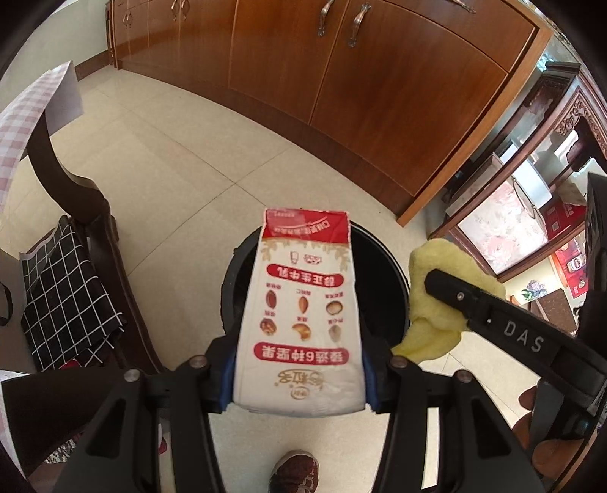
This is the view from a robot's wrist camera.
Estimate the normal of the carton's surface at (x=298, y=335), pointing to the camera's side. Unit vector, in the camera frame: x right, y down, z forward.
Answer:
[0.10, -0.67, -0.73]
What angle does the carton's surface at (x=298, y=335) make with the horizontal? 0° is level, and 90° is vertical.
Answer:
16 degrees
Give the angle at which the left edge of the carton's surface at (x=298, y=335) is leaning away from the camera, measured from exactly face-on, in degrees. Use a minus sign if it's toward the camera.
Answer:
-5
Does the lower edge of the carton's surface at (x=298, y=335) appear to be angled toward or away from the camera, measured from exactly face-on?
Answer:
Toward
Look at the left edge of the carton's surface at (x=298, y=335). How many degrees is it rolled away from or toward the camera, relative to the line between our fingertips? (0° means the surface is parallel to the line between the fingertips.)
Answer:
4 degrees toward
